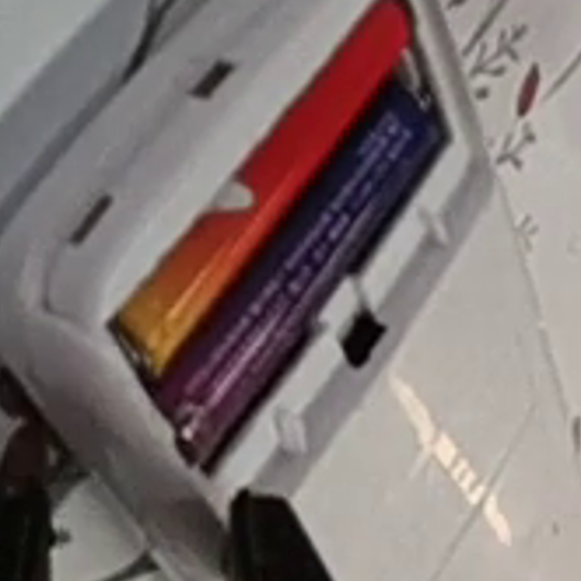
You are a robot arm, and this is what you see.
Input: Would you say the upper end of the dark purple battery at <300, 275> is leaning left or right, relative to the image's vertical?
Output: right
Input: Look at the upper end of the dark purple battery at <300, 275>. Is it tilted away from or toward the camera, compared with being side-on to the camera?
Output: away
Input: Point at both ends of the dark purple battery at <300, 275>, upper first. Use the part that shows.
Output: <424, 97> and <170, 448>
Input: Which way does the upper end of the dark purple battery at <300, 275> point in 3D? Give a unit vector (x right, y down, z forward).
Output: x=0.53, y=-0.74, z=0.41
